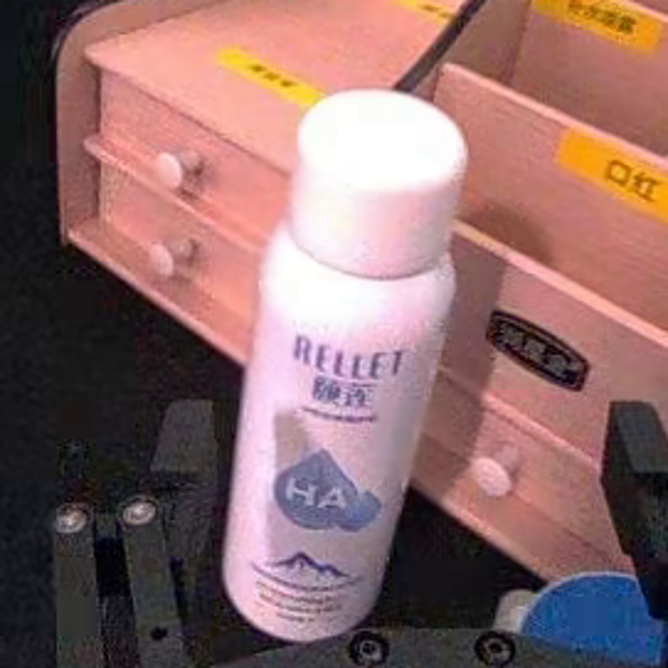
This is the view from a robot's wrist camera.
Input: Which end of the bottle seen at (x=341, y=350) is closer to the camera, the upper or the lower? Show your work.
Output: Ends: lower (x=289, y=640); upper (x=388, y=91)
Axis, upper to lower (right, down, forward): x=-0.14, y=0.77, z=0.62
Result: upper
